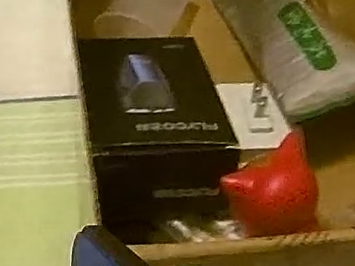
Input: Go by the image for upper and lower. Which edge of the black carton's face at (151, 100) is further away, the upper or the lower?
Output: The upper edge.
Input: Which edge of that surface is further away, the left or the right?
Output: The right edge.
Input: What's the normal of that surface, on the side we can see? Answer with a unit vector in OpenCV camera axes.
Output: x=0.11, y=-0.83, z=-0.54
